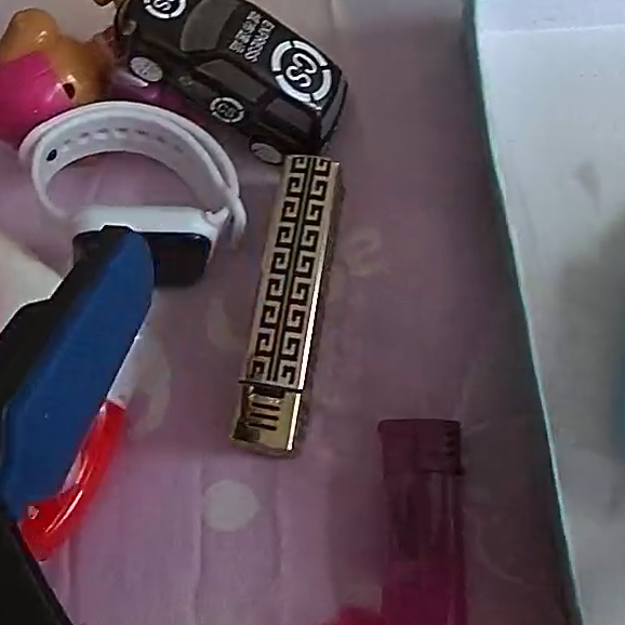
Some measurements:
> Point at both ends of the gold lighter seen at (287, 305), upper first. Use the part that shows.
(312, 154) and (264, 454)
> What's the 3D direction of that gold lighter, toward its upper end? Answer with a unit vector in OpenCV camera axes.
x=0.14, y=-0.96, z=0.25
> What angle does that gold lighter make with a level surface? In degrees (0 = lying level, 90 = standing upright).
1 degree
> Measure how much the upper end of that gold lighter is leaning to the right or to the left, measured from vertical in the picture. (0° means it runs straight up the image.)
to the right by 9 degrees
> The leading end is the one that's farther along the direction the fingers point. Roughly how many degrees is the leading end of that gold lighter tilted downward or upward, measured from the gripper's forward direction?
upward by 37 degrees
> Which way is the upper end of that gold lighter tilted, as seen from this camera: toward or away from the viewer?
away from the viewer
